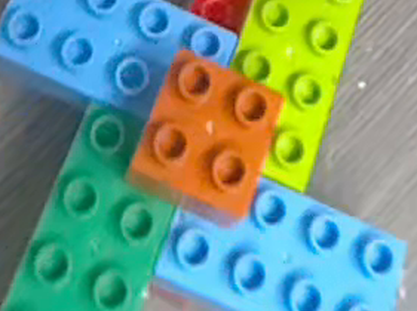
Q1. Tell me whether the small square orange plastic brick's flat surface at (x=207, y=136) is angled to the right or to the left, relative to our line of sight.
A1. To the right

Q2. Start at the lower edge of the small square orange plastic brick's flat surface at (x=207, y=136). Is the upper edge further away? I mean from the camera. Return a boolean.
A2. True

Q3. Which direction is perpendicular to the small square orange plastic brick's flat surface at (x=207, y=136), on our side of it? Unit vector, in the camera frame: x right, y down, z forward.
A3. [0.15, -0.18, -0.97]

